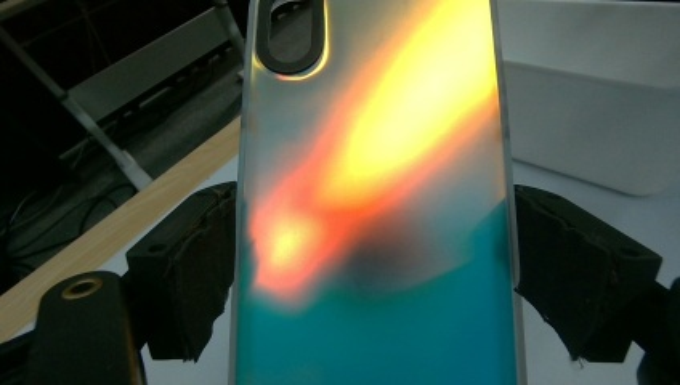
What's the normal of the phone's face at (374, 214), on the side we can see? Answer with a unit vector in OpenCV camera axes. [-0.02, -0.11, -0.99]
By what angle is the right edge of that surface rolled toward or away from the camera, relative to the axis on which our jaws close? 1 degree toward
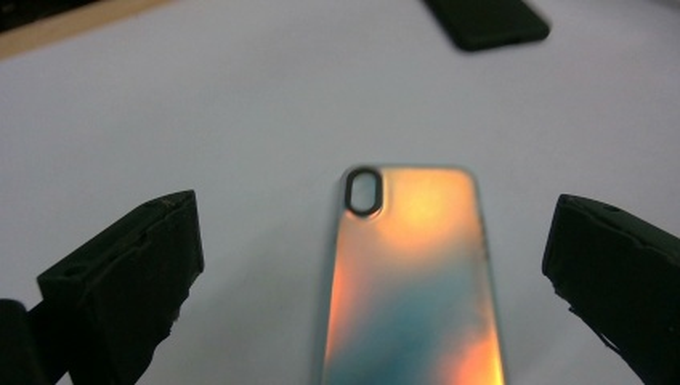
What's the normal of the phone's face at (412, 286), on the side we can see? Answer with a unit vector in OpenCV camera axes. [-0.04, -0.54, -0.84]
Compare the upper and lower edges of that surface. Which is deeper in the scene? upper
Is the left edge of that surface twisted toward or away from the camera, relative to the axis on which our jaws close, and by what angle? 2 degrees away
